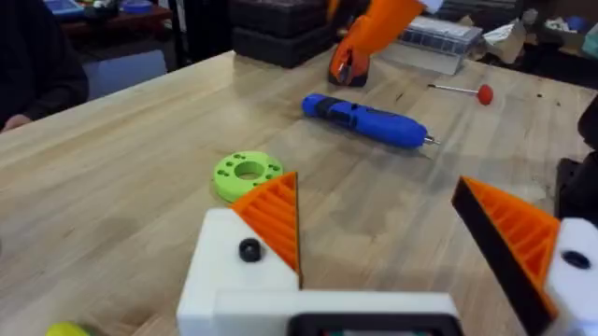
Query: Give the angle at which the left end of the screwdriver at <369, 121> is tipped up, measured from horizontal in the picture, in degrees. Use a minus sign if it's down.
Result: 19
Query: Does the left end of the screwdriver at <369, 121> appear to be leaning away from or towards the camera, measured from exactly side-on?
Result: Away from the camera.
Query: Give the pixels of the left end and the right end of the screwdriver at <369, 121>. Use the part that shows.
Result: <303, 99> and <439, 145>
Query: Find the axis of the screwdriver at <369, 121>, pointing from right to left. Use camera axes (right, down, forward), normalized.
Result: [-0.83, -0.37, 0.41]
